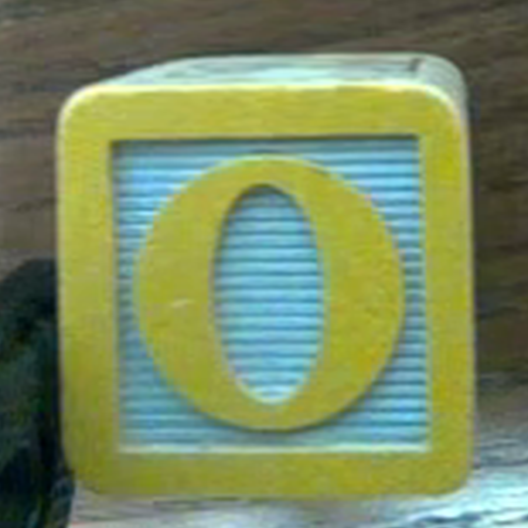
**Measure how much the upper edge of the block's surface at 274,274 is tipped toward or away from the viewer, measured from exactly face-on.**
Toward the viewer by 15 degrees.

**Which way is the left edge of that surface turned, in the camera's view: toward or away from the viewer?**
Away from the viewer.

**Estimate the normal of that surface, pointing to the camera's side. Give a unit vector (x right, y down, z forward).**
(-0.19, 0.25, -0.95)

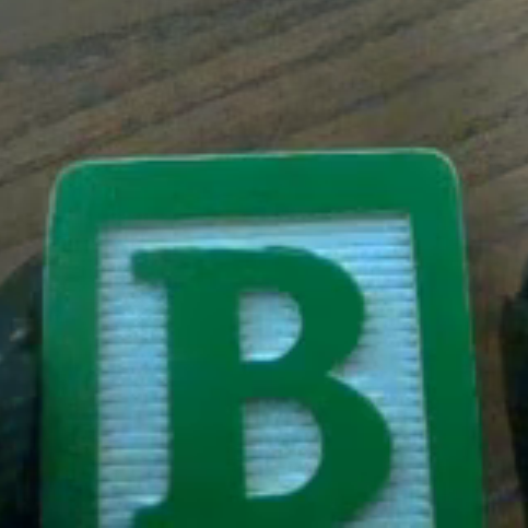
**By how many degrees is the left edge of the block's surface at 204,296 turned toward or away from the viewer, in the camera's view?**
Away from the viewer by 6 degrees.

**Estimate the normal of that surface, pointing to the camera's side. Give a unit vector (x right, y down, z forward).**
(-0.05, -0.02, -1.00)

